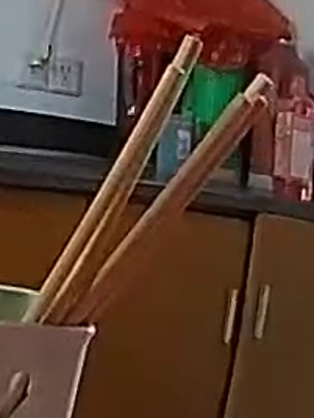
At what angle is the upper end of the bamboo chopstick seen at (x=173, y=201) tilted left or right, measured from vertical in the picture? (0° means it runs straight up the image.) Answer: Right by 38°
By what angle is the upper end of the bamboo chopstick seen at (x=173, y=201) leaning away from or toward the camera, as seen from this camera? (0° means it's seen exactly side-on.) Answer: Toward the camera by 9°
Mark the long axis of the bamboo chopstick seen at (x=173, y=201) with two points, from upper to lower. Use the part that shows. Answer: (x=266, y=77) and (x=74, y=323)
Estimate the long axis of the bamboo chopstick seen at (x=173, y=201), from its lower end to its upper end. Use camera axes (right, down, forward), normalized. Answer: [0.63, -0.76, -0.18]
